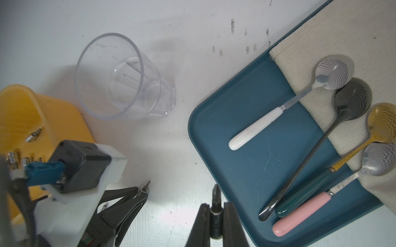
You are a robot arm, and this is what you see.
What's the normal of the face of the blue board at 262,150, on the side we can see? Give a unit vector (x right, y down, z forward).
(-0.23, -0.07, -0.97)
